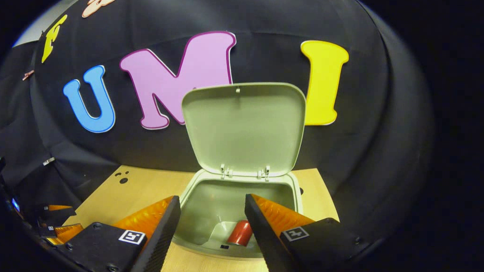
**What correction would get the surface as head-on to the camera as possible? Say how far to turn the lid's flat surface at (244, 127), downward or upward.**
Turn it 30° upward

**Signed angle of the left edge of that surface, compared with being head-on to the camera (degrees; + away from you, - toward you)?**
8

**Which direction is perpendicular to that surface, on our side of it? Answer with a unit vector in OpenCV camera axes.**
x=-0.13, y=0.54, z=-0.83

